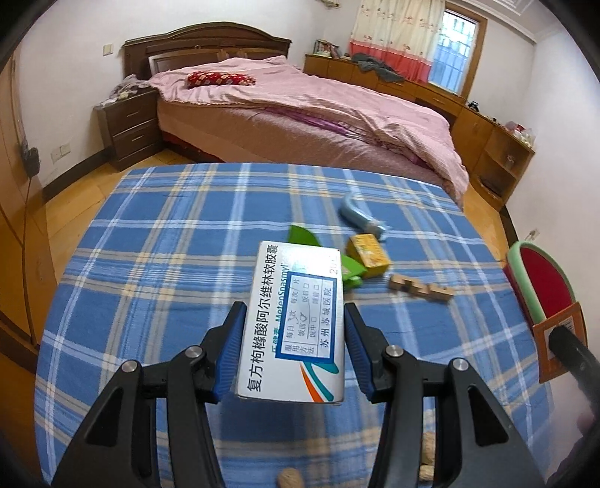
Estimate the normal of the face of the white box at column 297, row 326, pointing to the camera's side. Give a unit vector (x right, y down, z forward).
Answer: x=0.10, y=-0.60, z=-0.80
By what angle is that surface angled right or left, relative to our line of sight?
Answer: Right by 5 degrees.
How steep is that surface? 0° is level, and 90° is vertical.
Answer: 8 degrees.
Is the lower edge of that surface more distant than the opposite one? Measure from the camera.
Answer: No.
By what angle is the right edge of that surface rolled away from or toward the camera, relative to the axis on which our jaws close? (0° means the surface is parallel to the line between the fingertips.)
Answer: Away by 4 degrees.
